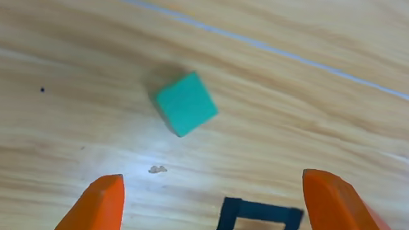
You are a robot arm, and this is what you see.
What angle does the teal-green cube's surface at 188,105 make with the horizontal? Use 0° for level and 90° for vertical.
1 deg.
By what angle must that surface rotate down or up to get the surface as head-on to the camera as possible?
Turn it up by 3 deg.
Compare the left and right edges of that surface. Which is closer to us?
The left edge.
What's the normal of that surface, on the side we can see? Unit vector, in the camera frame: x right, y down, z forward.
(0.28, 0.09, -0.96)
